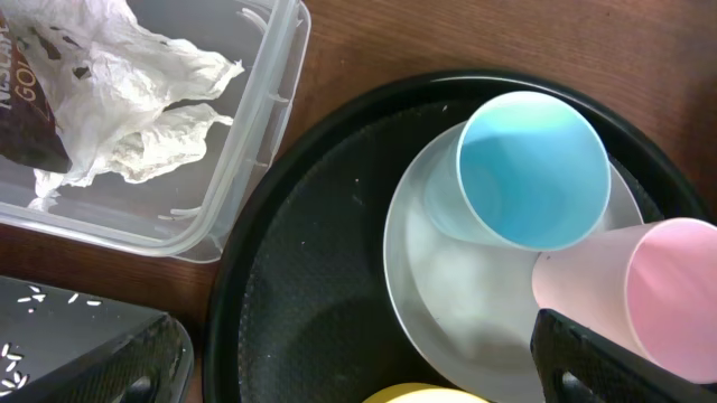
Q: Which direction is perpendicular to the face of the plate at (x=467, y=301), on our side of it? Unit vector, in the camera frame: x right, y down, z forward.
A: (0.17, -0.16, -0.97)
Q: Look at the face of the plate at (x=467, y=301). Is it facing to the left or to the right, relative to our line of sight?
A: To the right.
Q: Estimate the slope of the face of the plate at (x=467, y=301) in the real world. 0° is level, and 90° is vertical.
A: 2 degrees.
